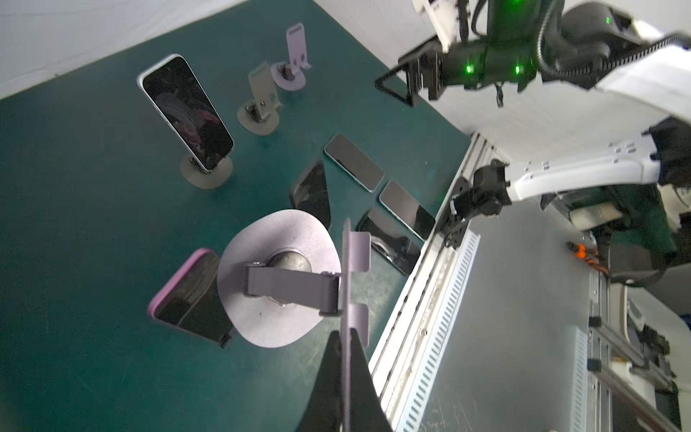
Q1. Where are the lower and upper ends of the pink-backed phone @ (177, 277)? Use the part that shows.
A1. (145, 313) and (205, 246)

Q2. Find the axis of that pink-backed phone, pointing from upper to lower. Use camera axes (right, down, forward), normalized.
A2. [-0.48, 0.74, -0.46]

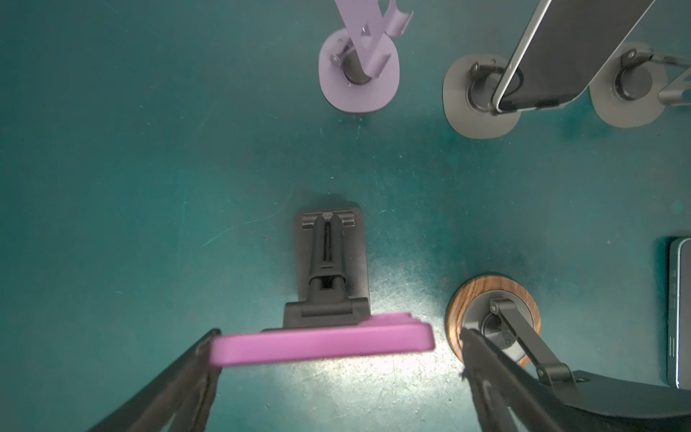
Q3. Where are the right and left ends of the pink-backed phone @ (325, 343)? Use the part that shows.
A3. (432, 333) and (210, 354)

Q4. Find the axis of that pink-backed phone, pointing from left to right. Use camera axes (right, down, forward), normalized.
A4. [0.99, -0.05, 0.09]

